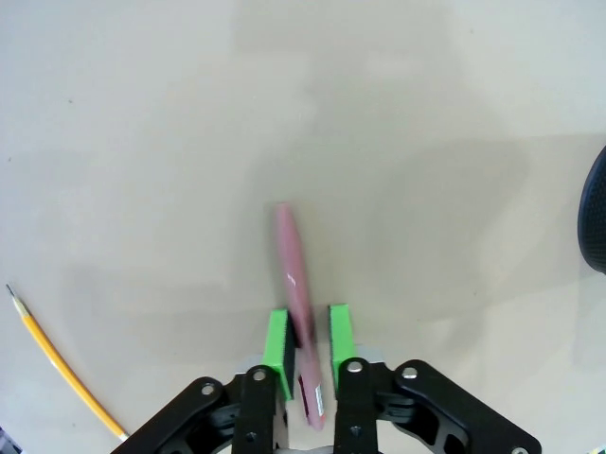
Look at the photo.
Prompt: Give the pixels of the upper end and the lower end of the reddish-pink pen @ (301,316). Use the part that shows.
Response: (284,203) and (319,429)

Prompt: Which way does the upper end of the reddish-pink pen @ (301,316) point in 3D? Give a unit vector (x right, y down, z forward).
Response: (-0.12, -0.93, -0.34)

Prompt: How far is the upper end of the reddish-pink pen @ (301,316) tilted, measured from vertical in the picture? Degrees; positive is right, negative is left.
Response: -9

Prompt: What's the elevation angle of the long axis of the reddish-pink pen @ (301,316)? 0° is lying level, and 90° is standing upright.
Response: 2°

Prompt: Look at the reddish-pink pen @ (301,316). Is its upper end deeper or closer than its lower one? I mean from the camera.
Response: closer

